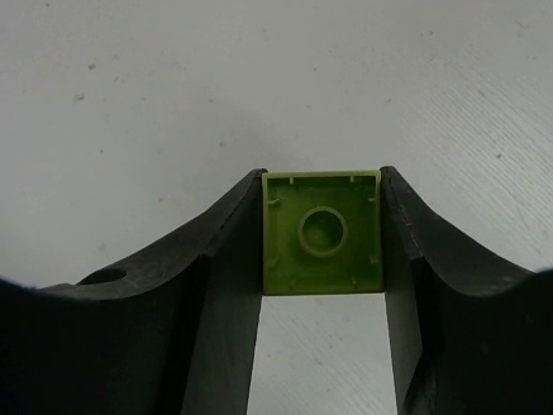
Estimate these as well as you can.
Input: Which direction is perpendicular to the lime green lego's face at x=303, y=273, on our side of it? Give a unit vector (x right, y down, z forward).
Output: [-0.06, -0.07, -1.00]
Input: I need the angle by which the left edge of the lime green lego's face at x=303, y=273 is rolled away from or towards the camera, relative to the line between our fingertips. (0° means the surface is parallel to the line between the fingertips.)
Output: Towards by 4°
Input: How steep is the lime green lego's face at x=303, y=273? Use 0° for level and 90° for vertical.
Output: 14°
